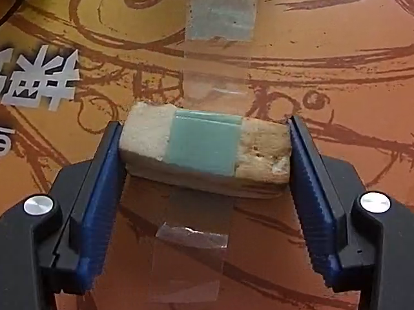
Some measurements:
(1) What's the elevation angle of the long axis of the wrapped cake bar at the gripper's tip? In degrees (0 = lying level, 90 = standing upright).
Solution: 2 deg
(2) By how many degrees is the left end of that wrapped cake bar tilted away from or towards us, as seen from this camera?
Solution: 5 deg away
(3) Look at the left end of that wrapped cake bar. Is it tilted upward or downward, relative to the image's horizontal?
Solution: up
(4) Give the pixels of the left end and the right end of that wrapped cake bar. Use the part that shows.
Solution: (120, 135) and (291, 164)
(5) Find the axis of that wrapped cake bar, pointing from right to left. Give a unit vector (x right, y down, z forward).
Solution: x=-0.98, y=-0.17, z=0.07
